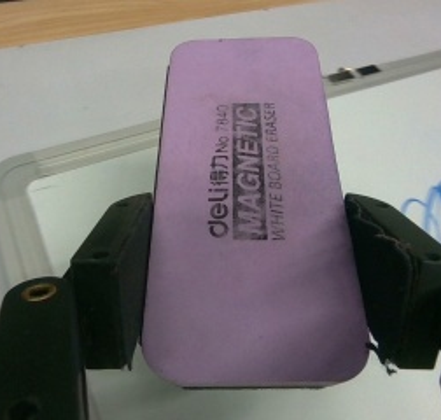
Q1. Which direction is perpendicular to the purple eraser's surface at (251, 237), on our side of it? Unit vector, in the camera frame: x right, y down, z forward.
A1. x=0.01, y=-0.39, z=-0.92

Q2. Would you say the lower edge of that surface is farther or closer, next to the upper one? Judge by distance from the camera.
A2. closer

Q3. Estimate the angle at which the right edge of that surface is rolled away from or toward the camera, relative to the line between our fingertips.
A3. 1° toward

